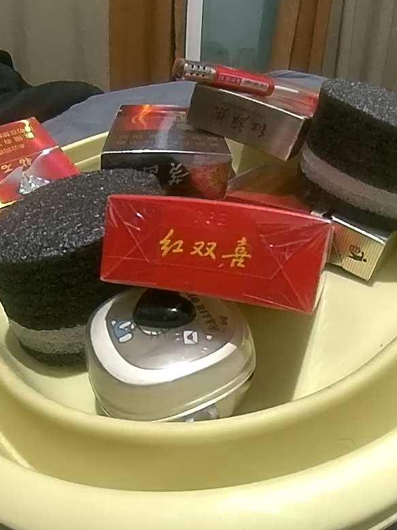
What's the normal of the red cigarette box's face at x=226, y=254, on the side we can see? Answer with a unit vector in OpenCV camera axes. (-0.28, 0.12, -0.95)
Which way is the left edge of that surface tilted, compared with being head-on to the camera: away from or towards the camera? Away from the camera.
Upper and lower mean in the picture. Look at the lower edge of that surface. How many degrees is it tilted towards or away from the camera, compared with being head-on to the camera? 5° away from the camera.
